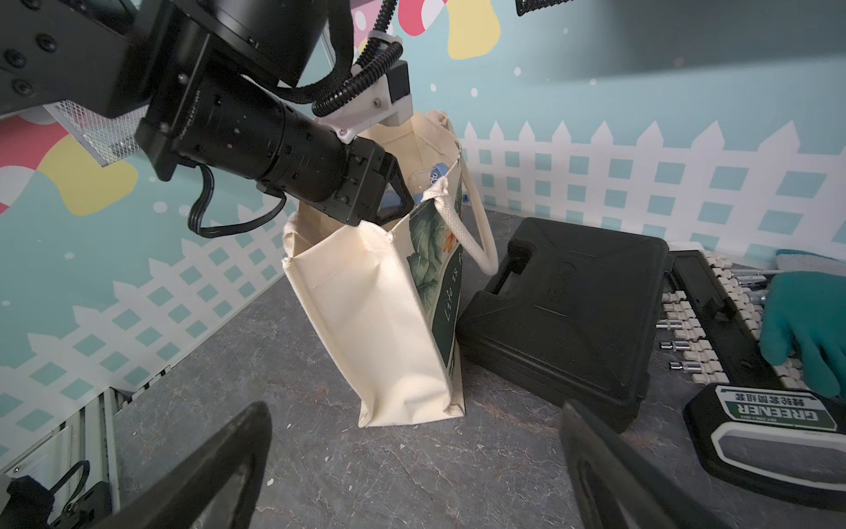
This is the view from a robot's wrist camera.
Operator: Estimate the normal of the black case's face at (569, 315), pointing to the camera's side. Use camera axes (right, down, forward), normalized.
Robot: x=-0.25, y=-0.72, z=-0.65
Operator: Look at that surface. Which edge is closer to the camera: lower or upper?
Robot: Lower
